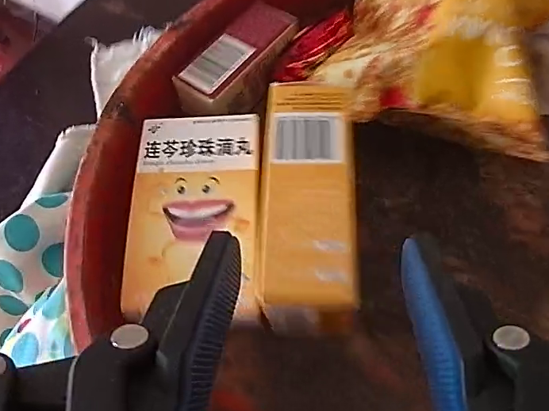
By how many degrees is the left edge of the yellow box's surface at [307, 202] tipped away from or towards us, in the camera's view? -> 3° away from us
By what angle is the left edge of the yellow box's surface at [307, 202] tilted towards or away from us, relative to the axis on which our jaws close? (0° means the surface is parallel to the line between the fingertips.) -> 2° away from us
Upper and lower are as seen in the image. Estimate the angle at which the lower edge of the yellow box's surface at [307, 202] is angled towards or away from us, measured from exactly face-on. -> 26° towards us
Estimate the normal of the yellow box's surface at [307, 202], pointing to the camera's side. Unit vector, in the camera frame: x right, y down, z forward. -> x=-0.10, y=-0.43, z=-0.90
